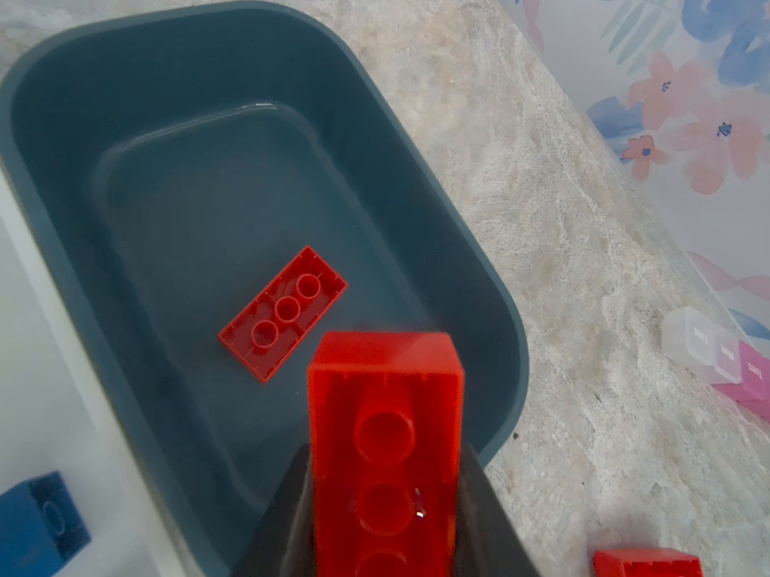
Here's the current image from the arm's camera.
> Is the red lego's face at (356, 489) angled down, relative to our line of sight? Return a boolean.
True
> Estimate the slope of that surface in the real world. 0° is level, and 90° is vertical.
37°.
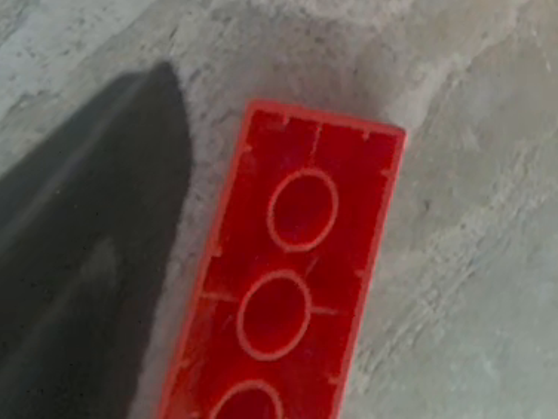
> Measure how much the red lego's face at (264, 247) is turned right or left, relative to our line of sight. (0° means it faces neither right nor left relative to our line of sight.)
1° right.
